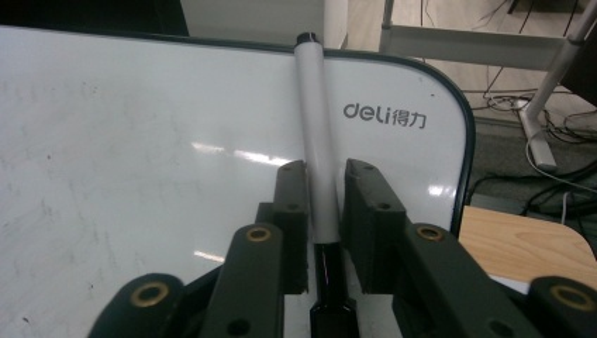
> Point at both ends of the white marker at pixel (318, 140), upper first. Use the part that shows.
(307, 32) and (328, 243)
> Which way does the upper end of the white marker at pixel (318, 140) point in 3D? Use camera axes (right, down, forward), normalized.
x=-0.10, y=-0.99, z=0.07
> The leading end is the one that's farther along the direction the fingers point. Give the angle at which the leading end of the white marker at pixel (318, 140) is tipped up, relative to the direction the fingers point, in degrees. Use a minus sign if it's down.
69
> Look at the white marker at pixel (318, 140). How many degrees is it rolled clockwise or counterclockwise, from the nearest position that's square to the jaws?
6° counterclockwise
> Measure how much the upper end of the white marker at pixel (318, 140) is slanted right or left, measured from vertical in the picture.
6° left
